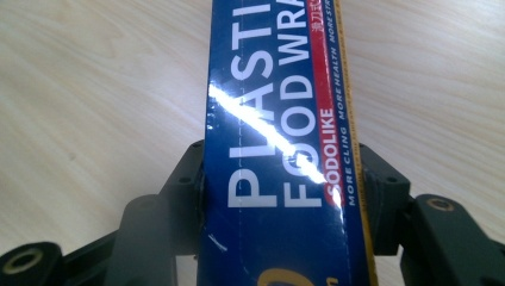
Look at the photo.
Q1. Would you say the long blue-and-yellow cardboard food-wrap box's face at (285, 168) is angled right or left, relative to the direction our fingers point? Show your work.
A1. Normal (right, down, forward): x=-0.18, y=-0.32, z=-0.93
Fingers: x=-0.01, y=-0.31, z=0.95
Result: Left

